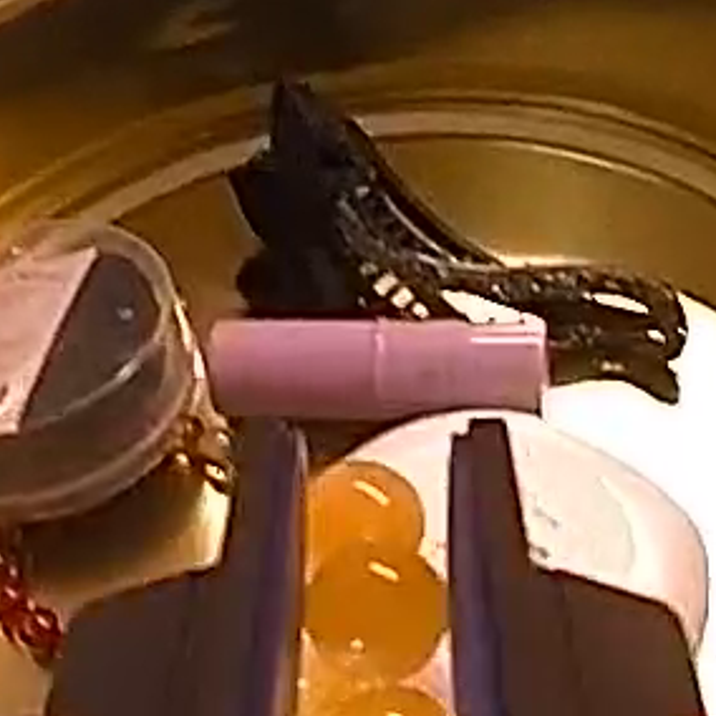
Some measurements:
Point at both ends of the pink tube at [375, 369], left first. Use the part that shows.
[203, 376] and [546, 360]

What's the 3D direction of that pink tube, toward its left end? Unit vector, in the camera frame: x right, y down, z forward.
[-0.97, 0.04, 0.22]

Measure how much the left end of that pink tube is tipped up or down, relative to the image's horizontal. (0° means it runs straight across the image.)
down by 3°

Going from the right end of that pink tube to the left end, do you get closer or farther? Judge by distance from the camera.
farther

